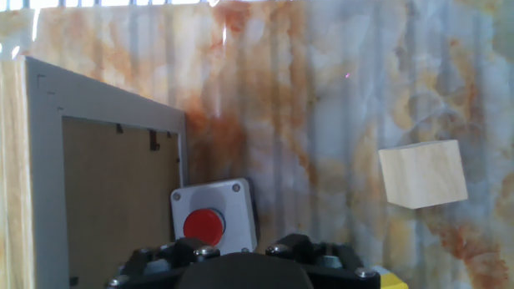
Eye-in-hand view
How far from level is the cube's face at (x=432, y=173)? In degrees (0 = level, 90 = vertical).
1°
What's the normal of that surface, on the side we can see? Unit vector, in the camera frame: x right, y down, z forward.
(0.07, 0.00, -1.00)
